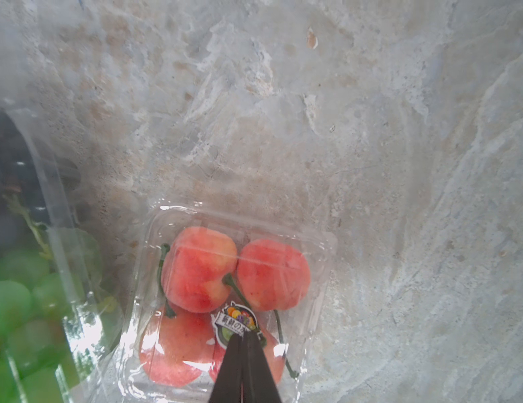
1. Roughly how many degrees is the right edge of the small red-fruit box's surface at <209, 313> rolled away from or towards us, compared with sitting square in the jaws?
Away by 5°.
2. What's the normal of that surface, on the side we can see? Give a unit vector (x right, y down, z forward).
(0.16, 0.00, -0.99)
